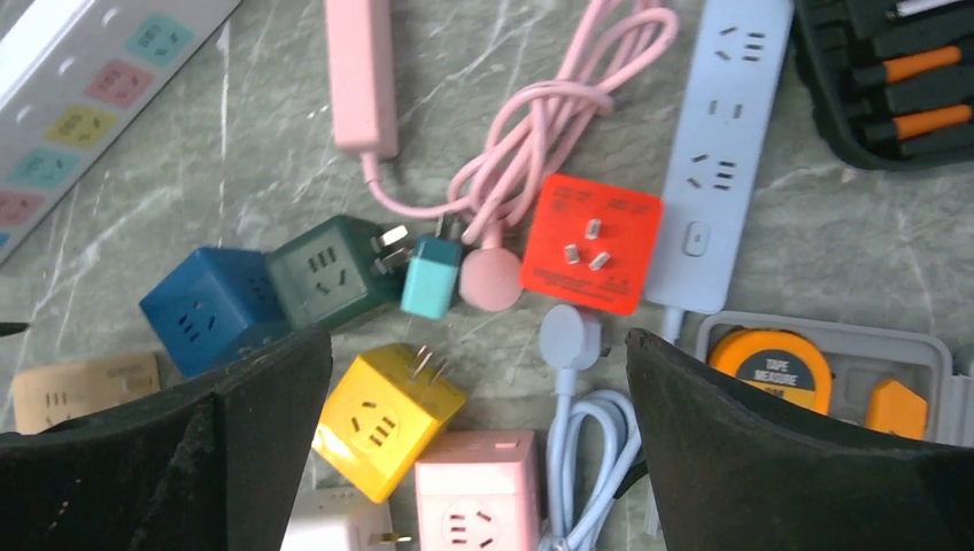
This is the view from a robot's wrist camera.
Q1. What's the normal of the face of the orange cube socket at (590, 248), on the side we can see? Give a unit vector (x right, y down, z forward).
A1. x=-0.20, y=0.06, z=-0.98

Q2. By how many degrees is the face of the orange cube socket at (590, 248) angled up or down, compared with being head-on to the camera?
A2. 0°

